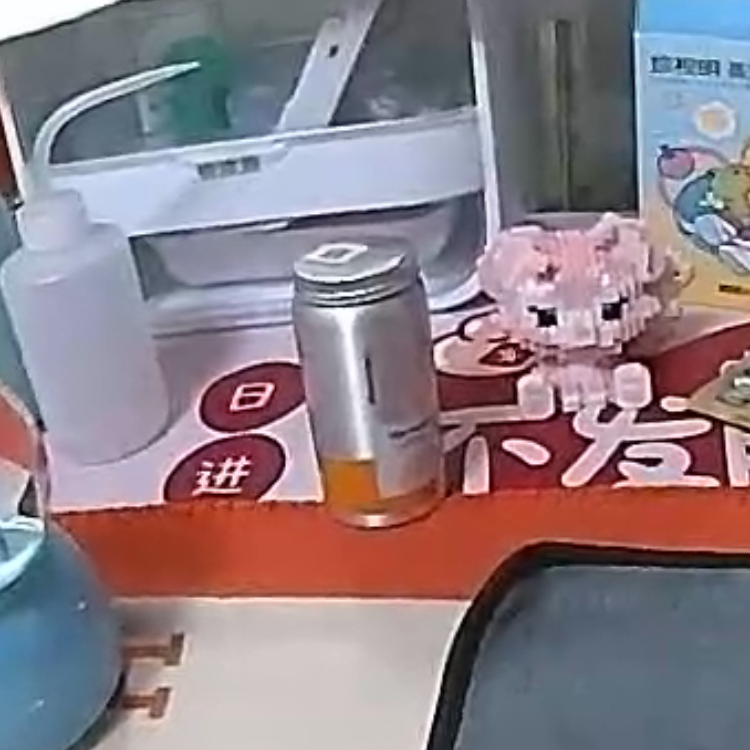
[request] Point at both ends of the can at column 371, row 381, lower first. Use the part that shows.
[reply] column 389, row 524 and column 354, row 238
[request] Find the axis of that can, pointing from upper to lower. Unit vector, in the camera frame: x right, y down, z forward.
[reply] [0.12, 0.91, 0.39]
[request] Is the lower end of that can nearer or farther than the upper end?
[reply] farther
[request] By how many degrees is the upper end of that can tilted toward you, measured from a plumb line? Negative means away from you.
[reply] -7
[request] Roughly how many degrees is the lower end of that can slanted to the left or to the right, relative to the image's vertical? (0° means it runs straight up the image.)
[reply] 7 degrees to the right
